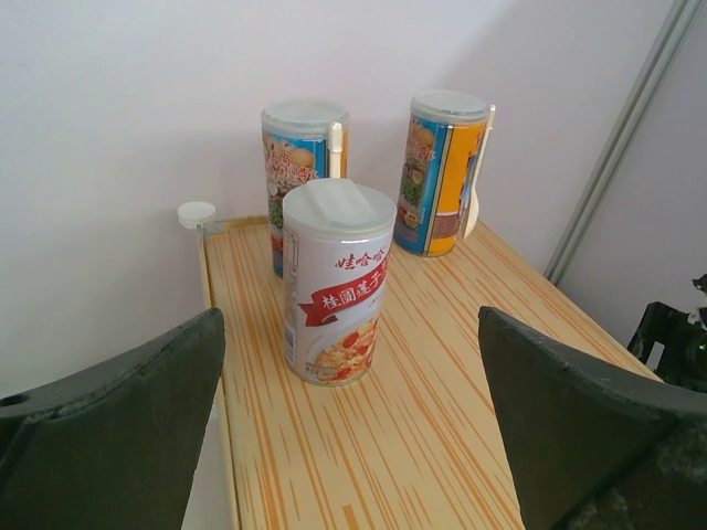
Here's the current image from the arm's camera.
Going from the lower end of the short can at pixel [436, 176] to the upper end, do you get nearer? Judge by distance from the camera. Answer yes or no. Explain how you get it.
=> Ends: upper [454, 91]; lower [420, 254]
Axis, lower to upper (right, down, forward): x=0.08, y=-0.80, z=-0.60
Result: yes
